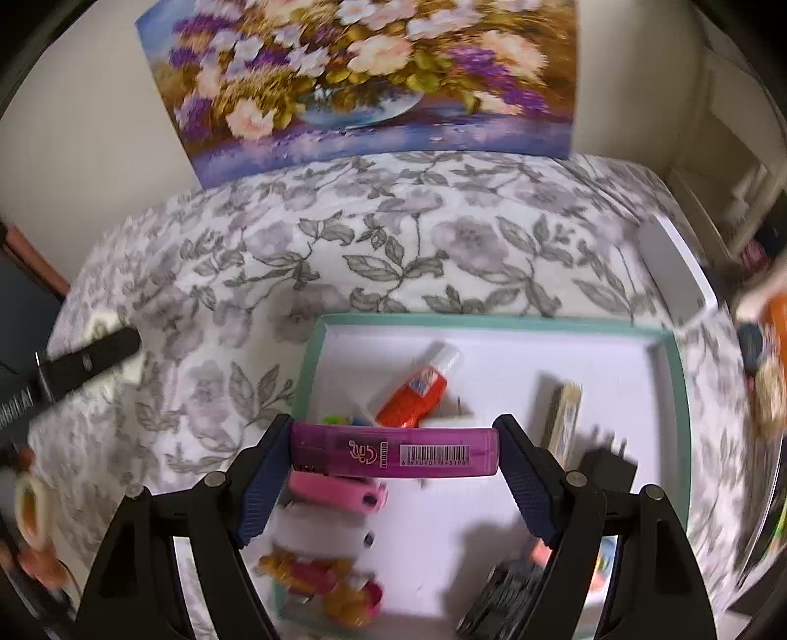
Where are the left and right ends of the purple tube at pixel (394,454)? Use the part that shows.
(289,447) and (498,451)
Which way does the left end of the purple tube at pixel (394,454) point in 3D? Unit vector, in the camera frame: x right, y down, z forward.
(-1.00, -0.01, 0.03)
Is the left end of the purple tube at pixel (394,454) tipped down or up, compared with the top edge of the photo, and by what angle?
up by 1°
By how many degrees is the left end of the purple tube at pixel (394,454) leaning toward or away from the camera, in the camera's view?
away by 1°
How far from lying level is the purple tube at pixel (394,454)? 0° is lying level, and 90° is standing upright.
7°
